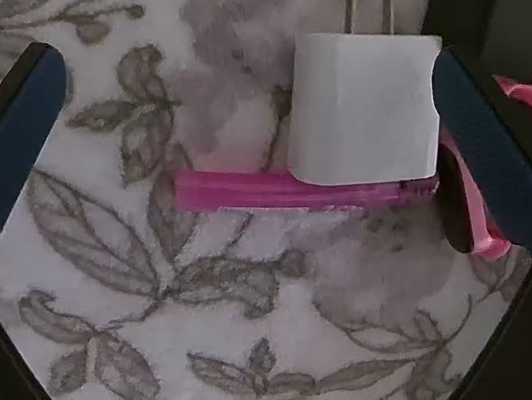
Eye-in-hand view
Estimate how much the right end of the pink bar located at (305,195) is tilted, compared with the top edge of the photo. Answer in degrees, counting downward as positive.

2

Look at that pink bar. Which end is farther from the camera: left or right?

The right end

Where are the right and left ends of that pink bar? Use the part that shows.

(436,193) and (174,184)

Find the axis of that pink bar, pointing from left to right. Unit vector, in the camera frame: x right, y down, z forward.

[0.97, 0.07, 0.23]

